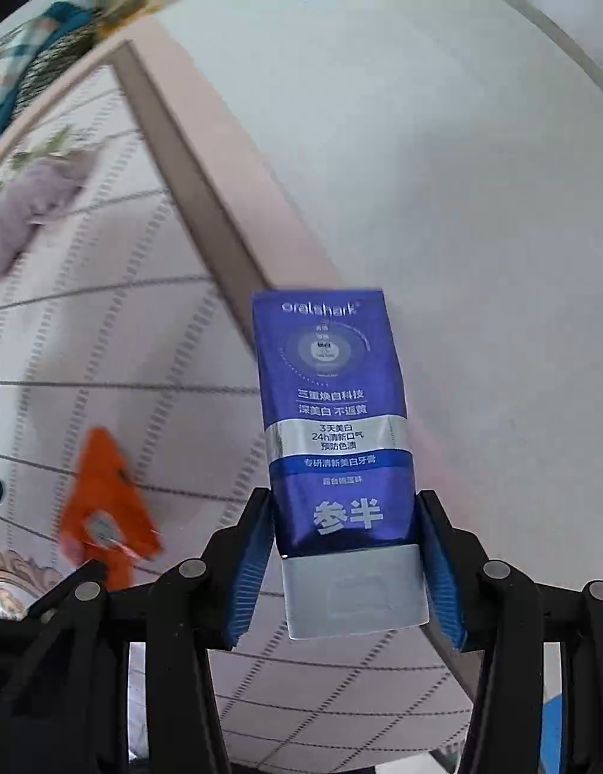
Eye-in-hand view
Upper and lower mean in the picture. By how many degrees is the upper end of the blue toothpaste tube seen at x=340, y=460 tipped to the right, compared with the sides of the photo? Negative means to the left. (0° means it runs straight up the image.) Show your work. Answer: Ends: upper x=325, y=282; lower x=356, y=636
Result: -5
